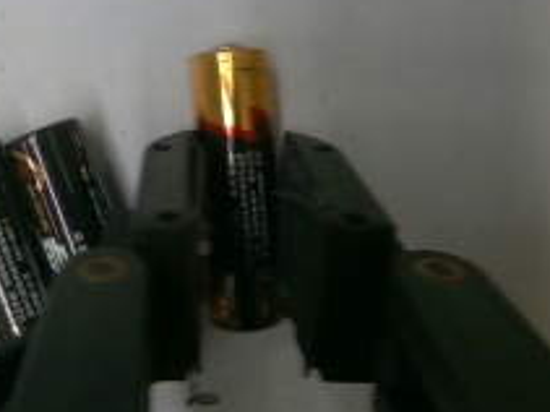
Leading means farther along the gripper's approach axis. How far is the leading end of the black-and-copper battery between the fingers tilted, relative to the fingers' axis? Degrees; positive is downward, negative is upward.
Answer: -75
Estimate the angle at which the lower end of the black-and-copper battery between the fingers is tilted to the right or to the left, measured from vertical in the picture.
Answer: 3 degrees to the right.
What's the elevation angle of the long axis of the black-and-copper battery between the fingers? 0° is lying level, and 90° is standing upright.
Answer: 0 degrees.
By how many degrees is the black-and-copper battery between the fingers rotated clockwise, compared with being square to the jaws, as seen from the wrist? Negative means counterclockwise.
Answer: -4
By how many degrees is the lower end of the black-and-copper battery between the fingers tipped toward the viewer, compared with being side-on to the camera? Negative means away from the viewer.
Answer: -7
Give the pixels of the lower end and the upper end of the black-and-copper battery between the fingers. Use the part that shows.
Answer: (x=249, y=329) and (x=232, y=47)
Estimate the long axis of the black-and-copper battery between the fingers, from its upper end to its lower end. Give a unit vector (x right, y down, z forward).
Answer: x=0.05, y=0.99, z=0.15
